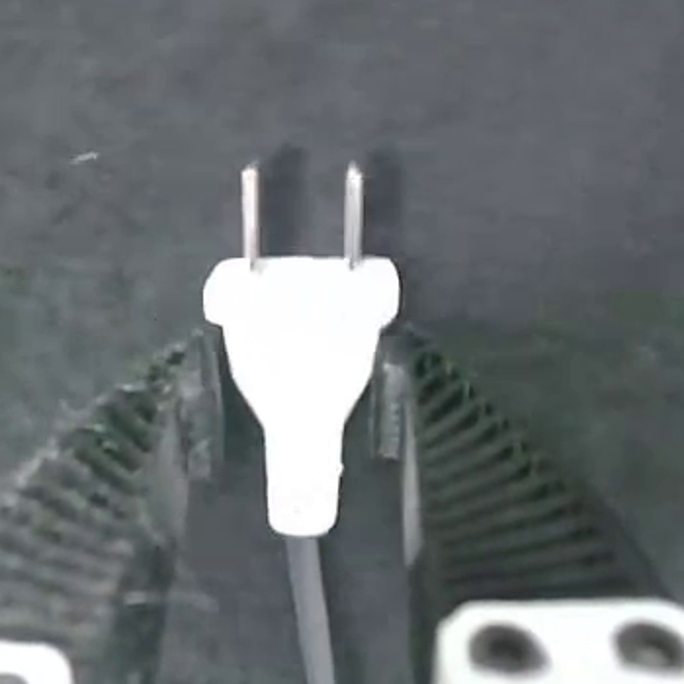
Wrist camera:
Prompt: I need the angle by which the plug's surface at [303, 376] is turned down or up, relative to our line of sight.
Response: Down by 19°

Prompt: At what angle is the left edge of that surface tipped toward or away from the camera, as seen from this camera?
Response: Toward by 1°

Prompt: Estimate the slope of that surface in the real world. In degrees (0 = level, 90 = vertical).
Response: 4°

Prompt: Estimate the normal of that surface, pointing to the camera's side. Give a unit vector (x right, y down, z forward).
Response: (0.07, 0.30, -0.95)

